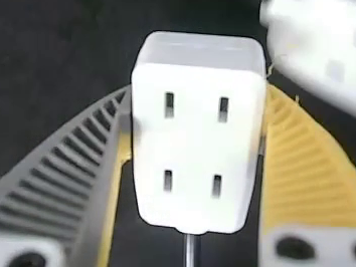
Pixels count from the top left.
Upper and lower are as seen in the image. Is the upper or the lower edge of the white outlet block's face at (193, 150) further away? lower
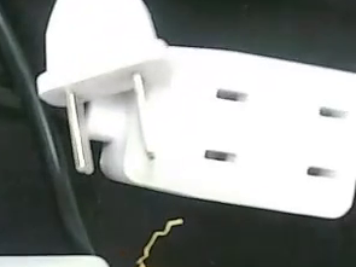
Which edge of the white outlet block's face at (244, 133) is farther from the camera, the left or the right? right
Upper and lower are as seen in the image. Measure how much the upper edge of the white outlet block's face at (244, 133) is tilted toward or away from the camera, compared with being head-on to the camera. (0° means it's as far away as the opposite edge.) toward by 4°
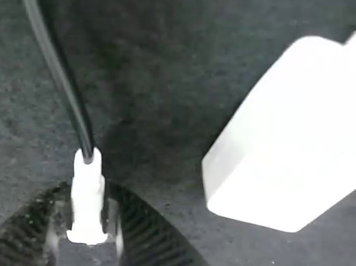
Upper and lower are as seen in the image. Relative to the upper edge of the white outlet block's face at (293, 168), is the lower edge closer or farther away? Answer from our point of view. farther away
